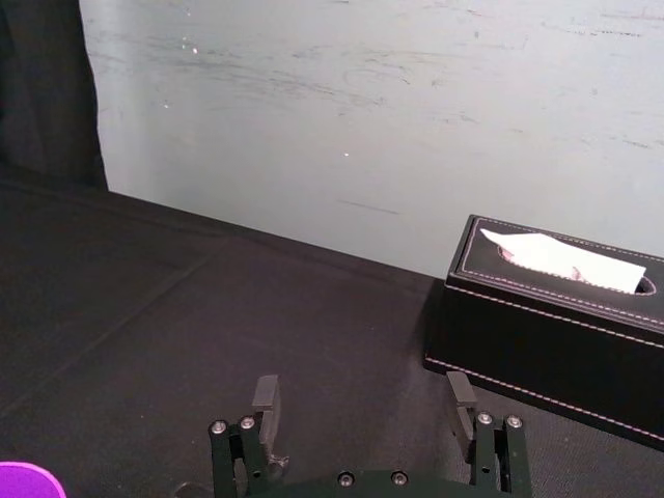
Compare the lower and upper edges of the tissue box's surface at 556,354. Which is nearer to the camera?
The upper edge
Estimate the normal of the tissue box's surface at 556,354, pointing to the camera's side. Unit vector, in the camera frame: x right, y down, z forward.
x=-0.41, y=0.44, z=-0.80
